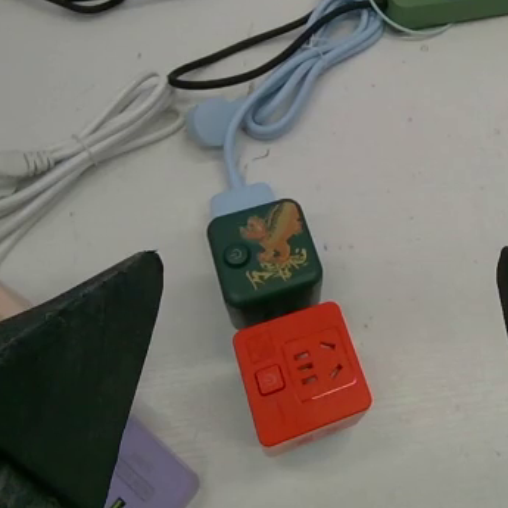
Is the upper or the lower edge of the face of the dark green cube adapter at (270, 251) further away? Upper
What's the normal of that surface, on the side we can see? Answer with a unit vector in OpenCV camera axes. x=-0.07, y=-0.37, z=-0.93
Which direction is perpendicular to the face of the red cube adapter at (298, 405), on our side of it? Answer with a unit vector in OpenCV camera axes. x=-0.04, y=-0.35, z=-0.93
